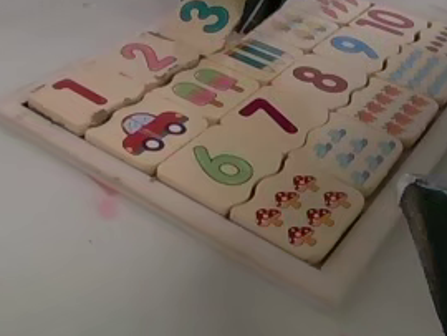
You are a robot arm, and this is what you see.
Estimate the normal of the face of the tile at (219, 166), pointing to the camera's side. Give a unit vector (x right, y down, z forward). [0.16, -0.77, -0.62]
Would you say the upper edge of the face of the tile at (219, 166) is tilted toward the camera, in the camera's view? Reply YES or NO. NO
